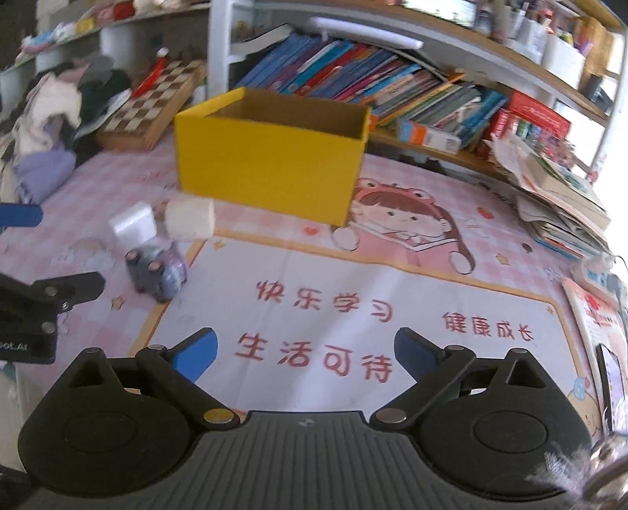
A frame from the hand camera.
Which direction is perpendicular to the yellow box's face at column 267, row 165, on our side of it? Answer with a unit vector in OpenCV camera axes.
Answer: (-0.21, 0.65, -0.73)
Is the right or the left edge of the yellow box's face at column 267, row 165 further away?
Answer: Left
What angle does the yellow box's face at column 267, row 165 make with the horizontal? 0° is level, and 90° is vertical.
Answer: 89°
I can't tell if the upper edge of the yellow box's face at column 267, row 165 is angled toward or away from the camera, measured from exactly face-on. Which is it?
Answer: Toward
